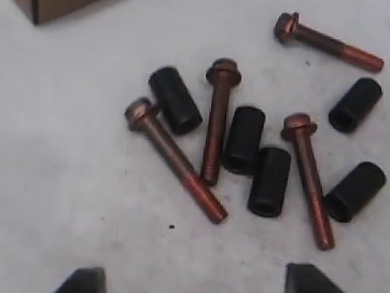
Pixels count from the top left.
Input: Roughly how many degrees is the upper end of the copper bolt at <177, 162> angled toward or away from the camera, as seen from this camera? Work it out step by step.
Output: Ends: upper <131, 103>; lower <222, 221>
Axis, lower to upper (right, down, forward): [-0.60, -0.77, 0.20]
Result: 11 deg away from the camera
